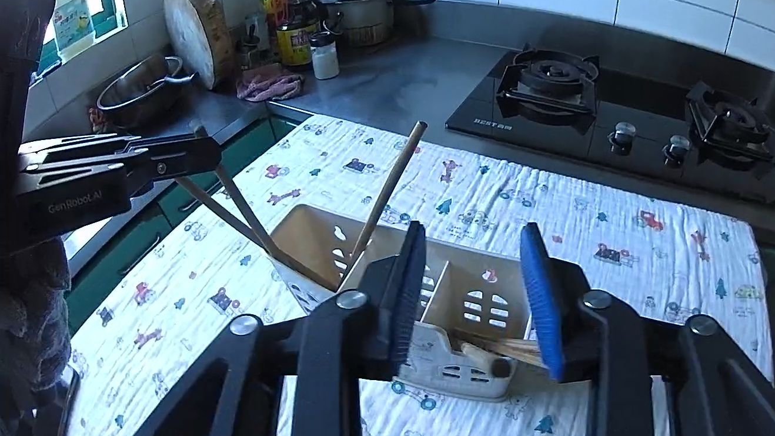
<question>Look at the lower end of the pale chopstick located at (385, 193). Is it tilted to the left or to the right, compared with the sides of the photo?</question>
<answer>To the left</answer>
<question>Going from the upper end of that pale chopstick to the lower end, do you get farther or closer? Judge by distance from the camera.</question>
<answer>Farther</answer>
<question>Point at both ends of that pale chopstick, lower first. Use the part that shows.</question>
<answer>(350, 266) and (422, 121)</answer>
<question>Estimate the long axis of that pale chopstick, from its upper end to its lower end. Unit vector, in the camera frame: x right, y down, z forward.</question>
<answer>[-0.39, 0.74, 0.56]</answer>
